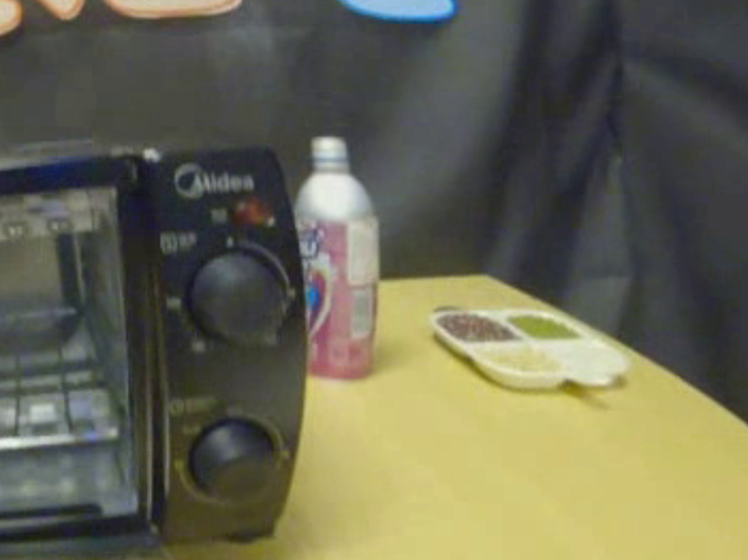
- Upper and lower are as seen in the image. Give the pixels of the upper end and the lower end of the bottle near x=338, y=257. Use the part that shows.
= x=326, y=137 and x=339, y=378
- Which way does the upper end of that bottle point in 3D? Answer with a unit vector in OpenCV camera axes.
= [0.02, -0.98, -0.21]
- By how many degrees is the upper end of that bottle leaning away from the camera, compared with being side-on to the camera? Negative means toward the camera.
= -10
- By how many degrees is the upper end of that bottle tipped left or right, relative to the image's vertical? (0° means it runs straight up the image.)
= Left by 3°.
